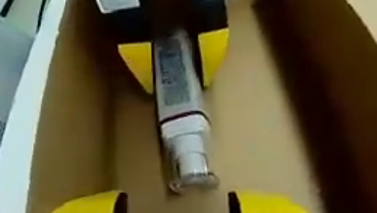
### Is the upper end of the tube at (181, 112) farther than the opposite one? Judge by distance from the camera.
Yes.

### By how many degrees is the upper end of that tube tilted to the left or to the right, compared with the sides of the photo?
10° left.

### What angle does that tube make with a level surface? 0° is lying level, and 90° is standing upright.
6°.

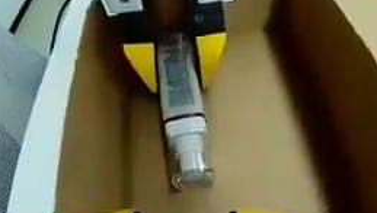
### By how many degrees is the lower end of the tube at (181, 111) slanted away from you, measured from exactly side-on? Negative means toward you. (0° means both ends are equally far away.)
-25

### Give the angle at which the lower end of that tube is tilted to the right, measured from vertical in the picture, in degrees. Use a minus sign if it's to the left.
9

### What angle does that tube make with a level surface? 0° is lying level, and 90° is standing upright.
12°.

